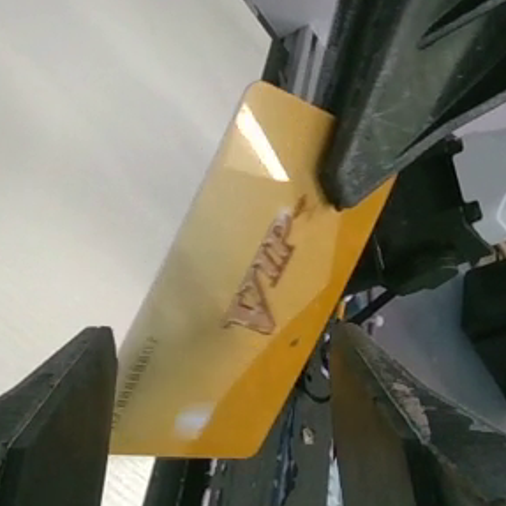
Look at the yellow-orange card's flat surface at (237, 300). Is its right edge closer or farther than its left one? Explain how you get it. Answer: Normal (right, down, forward): x=0.57, y=0.40, z=-0.72
Result: farther
